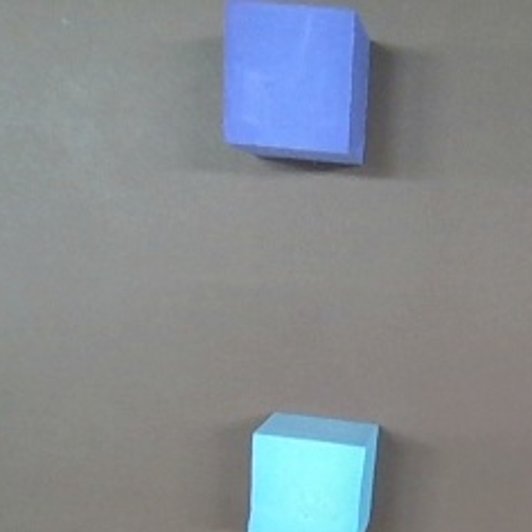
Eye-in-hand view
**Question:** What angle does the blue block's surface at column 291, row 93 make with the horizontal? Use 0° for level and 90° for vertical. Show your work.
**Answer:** Normal (right, down, forward): [-0.17, 0.02, -0.98]
Up: [-0.21, 0.03, -0.98]
Result: 2 degrees.

